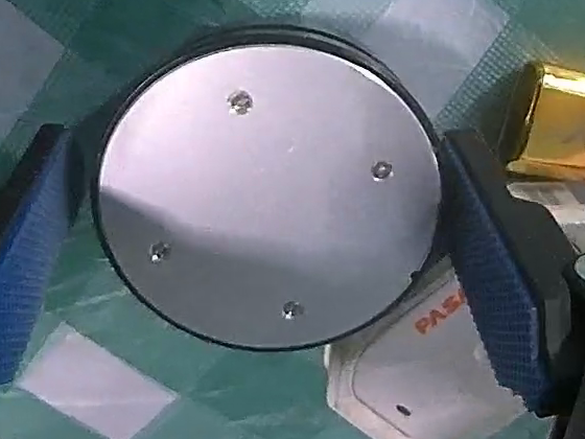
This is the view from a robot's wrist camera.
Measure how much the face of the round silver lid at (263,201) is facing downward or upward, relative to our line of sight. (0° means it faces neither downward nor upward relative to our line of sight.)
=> 23 degrees down
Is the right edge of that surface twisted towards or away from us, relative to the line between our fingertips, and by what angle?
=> 1 degree towards
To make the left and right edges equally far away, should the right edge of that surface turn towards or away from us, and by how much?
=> 0 degrees
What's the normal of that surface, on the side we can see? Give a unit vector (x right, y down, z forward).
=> [0.04, 0.41, -0.91]
